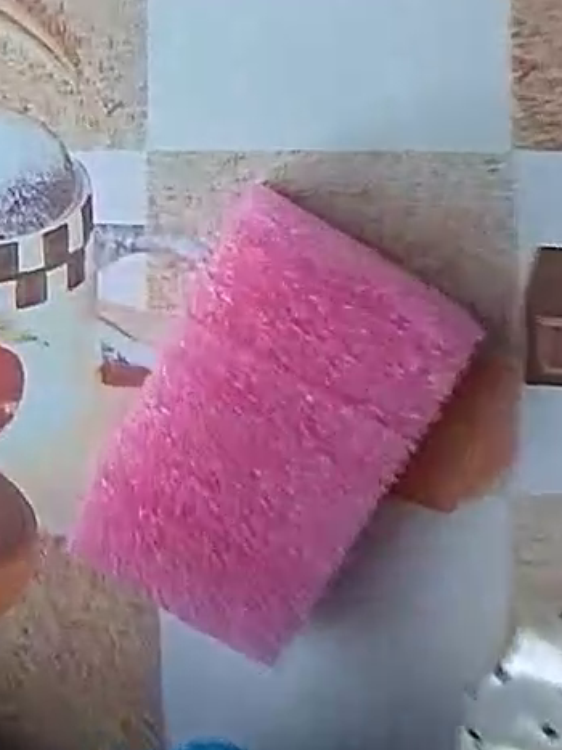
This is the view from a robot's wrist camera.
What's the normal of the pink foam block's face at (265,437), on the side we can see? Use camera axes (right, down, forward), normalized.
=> (0.00, 0.17, -0.98)
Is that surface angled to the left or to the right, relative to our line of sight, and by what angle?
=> 1° left
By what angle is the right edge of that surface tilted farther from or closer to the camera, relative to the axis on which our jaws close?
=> 1° farther
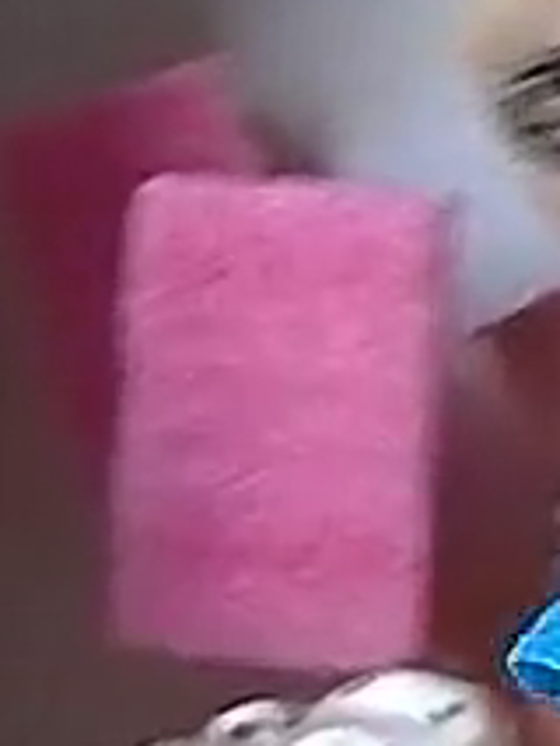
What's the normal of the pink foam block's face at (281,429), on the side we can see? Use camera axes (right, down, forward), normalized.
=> (-0.20, -0.07, -0.98)
